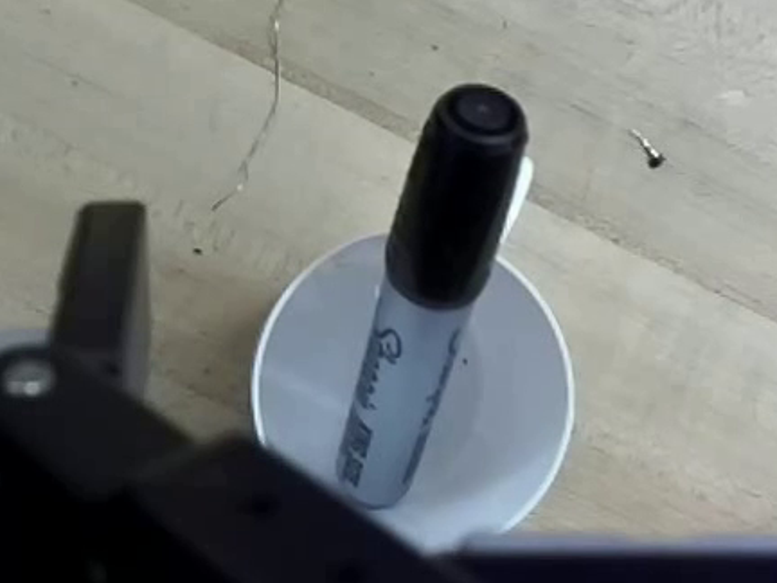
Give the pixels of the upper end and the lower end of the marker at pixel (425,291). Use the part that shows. (487,86) and (362,503)
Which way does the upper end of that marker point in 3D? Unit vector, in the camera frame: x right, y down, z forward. (0.18, -0.64, -0.75)
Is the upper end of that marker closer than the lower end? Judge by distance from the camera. Yep.
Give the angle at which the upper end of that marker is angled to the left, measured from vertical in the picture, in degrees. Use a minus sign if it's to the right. -17
